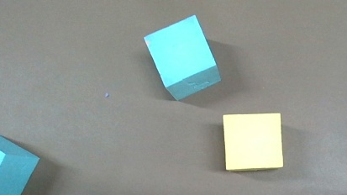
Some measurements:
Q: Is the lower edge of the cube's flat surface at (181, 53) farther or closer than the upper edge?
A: Closer.
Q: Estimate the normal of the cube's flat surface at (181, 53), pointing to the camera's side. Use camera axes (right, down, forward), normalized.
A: (-0.23, -0.24, -0.94)
